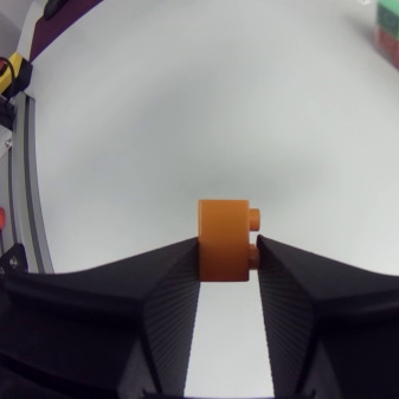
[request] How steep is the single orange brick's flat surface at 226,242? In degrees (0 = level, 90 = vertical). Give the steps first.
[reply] Normal (right, down, forward): (-0.10, 0.00, -0.99)
Up: (-0.36, -0.22, -0.91)
Result: 20 degrees
